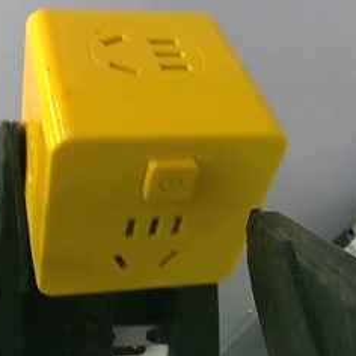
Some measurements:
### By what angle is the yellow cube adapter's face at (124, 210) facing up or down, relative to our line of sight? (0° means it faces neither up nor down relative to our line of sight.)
47° down

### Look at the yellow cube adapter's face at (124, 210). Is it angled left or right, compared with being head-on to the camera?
right

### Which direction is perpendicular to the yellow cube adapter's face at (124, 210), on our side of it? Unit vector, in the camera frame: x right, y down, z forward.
x=0.24, y=0.68, z=-0.70

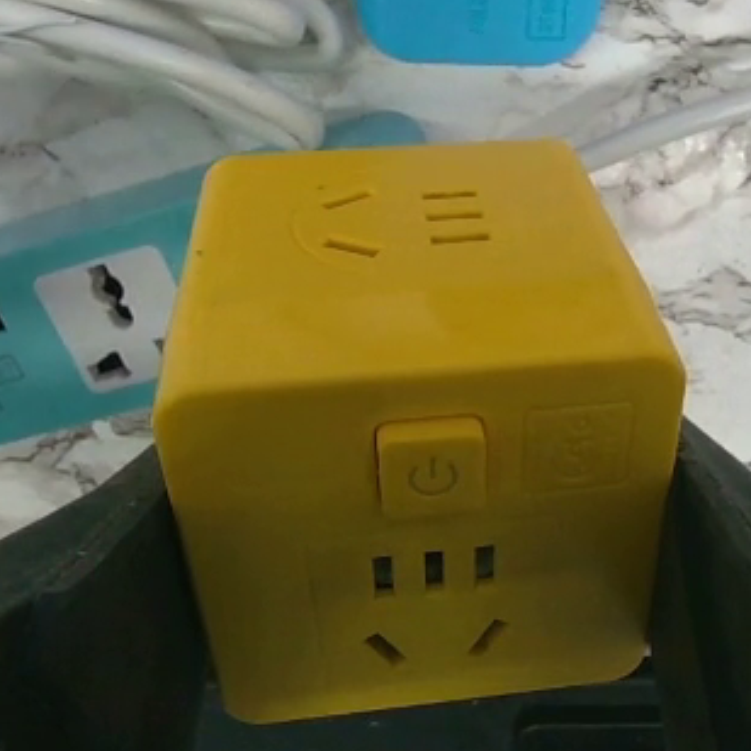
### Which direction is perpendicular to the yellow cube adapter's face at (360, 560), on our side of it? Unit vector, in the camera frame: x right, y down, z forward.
x=0.06, y=0.57, z=-0.82

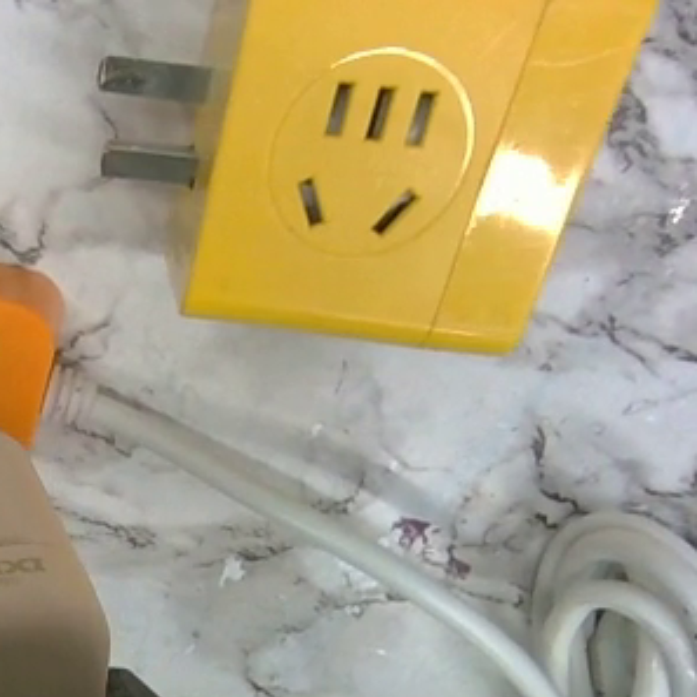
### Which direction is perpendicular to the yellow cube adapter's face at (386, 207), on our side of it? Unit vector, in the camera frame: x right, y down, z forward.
x=0.22, y=0.28, z=-0.93

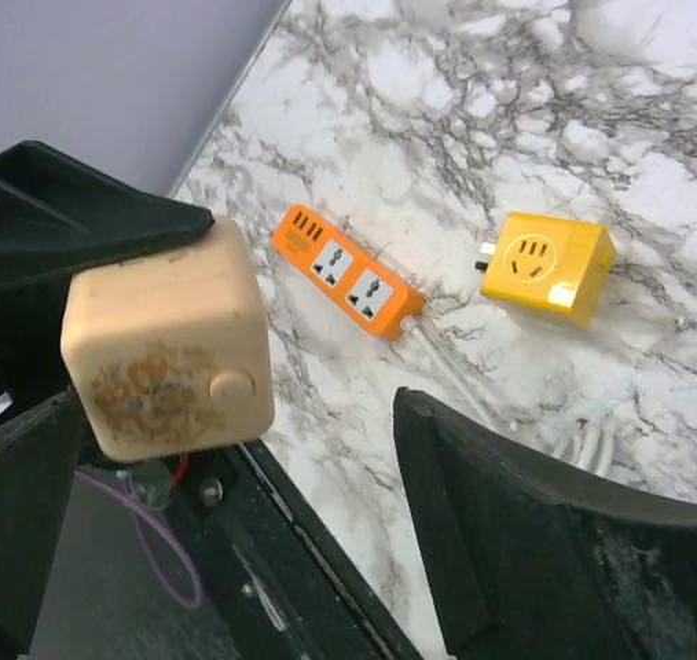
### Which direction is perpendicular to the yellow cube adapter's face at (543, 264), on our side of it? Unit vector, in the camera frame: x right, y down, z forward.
x=-0.51, y=-0.17, z=-0.84

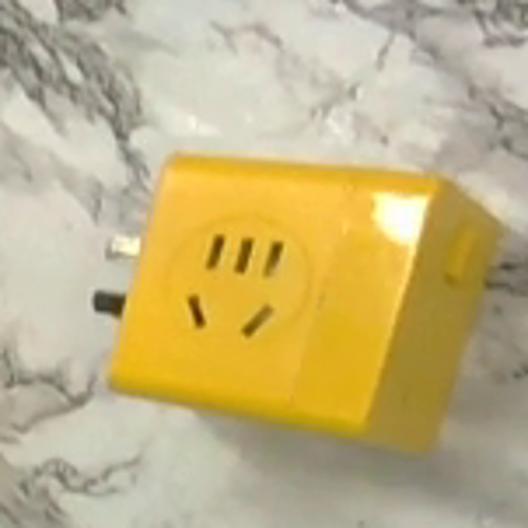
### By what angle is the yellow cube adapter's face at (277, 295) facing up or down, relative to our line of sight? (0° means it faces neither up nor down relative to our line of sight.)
10° up

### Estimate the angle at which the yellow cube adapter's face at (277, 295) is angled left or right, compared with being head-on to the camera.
17° left

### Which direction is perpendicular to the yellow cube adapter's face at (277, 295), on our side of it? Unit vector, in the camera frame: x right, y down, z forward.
x=-0.30, y=-0.18, z=-0.94

